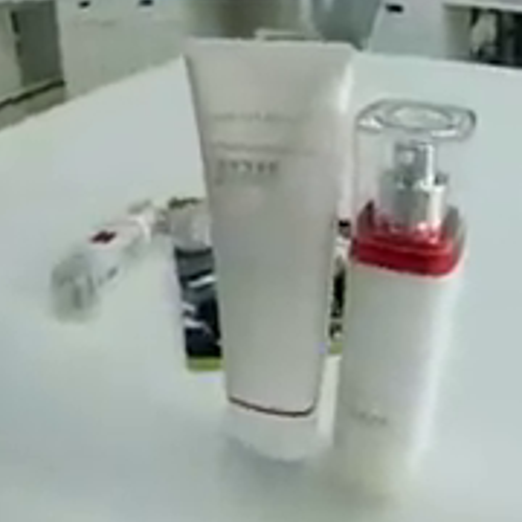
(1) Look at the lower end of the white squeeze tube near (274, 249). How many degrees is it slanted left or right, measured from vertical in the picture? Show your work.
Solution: Ends: lower (269, 459); upper (273, 40)
Result: Left by 1 degree
